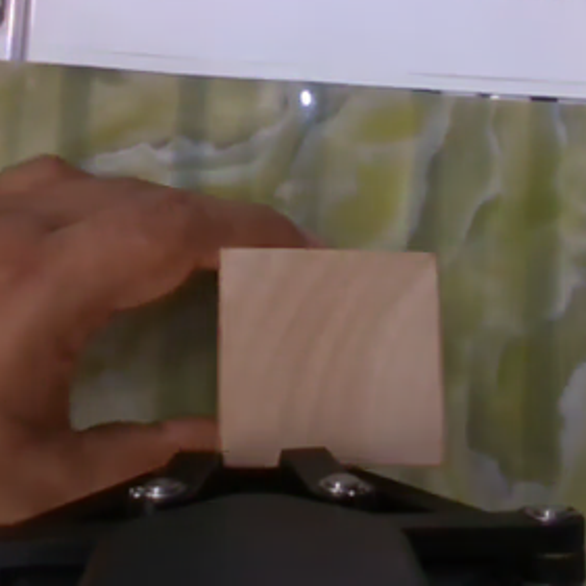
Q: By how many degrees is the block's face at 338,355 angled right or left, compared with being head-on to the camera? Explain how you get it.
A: Normal (right, down, forward): [0.12, -0.10, -0.99]
Result: right by 9 degrees
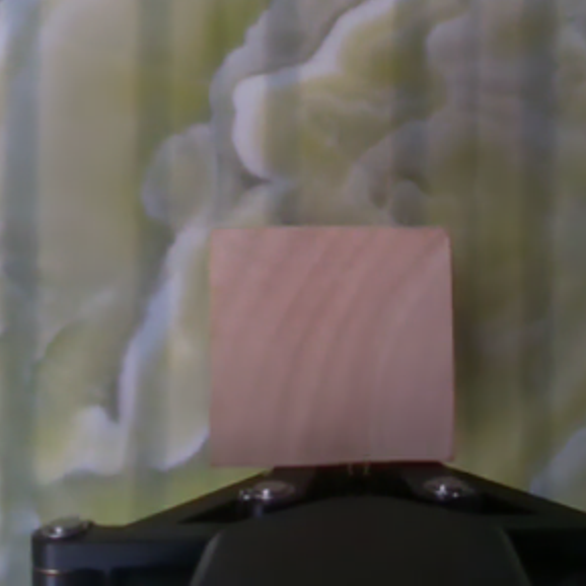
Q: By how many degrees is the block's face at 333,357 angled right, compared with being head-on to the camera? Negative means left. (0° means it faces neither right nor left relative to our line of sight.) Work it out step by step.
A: Normal (right, down, forward): [-0.08, -0.02, -1.00]
Result: -2
